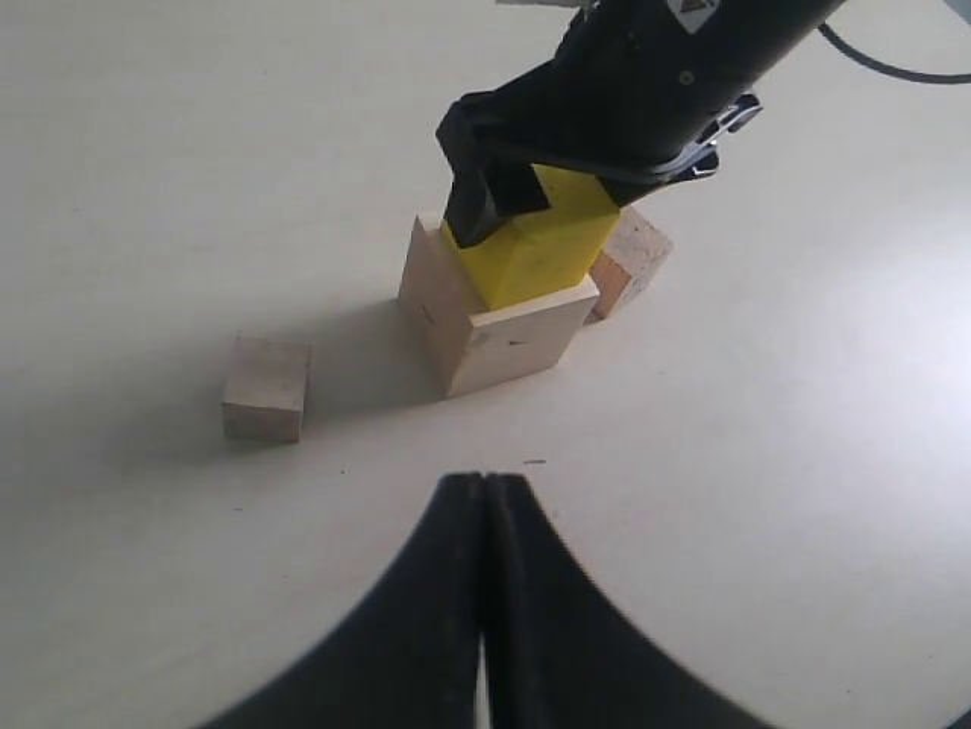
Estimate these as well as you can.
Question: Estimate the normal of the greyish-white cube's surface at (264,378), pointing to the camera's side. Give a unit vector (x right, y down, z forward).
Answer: [0.23, -0.50, -0.84]

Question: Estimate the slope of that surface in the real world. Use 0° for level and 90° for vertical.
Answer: 1 deg.

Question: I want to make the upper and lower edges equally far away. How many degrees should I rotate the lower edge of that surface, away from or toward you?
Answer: Turn it away from me by 29 deg.

